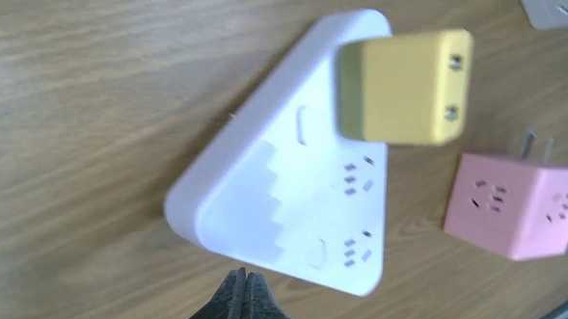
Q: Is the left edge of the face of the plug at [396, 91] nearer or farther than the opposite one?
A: farther
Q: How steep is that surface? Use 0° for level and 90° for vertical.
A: 70 degrees
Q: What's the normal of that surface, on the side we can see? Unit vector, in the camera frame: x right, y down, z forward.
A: (-0.68, 0.22, -0.70)
